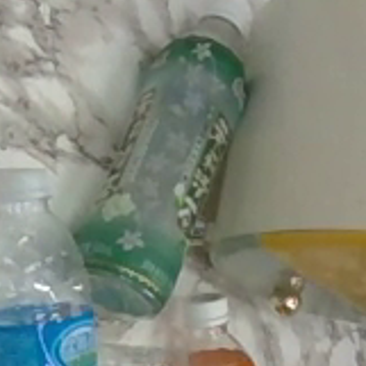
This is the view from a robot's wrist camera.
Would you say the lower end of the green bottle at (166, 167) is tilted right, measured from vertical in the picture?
No.

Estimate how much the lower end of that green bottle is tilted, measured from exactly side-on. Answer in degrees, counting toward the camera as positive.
30

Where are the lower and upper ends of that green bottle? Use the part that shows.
(115, 311) and (219, 14)

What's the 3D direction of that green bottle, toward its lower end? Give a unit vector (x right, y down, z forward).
x=-0.29, y=0.82, z=-0.48

